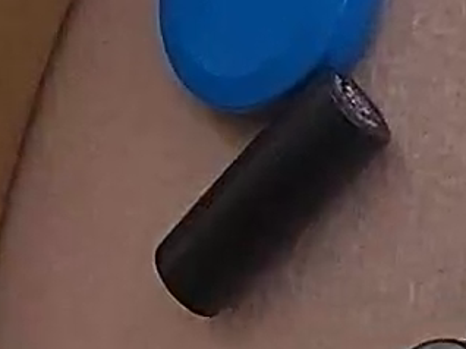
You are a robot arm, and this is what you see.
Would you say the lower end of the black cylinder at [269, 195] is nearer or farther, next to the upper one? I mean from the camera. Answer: Farther
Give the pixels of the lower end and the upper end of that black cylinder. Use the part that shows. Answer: [177, 301] and [367, 90]
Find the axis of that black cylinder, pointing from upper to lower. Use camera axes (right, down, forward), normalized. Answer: [-0.62, 0.63, 0.47]
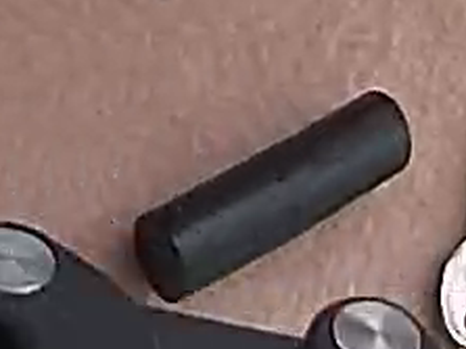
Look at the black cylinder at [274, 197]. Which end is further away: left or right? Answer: Right
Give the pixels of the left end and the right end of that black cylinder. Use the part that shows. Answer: [138, 270] and [406, 118]
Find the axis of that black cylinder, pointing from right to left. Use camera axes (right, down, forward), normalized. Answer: [-0.80, 0.38, -0.47]
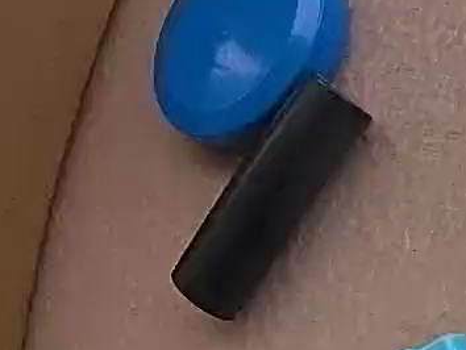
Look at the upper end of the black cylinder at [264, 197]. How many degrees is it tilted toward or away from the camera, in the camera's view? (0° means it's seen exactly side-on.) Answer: Toward by 13°
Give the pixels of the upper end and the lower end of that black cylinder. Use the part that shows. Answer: [336, 90] and [198, 308]
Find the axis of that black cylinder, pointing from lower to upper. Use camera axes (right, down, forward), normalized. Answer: [0.54, -0.81, -0.21]
